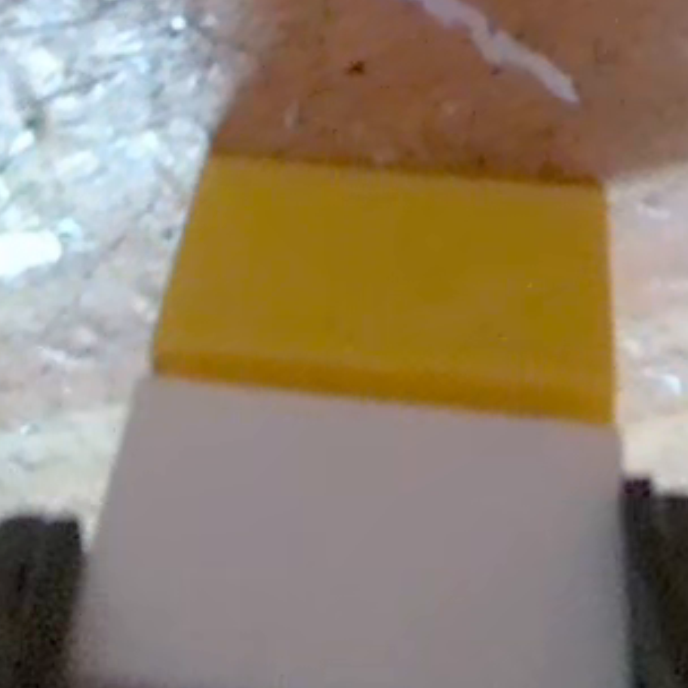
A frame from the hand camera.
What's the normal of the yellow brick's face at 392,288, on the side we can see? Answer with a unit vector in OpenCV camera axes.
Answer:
[-0.01, -0.71, -0.70]
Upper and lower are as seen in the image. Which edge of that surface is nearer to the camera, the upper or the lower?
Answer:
Lower
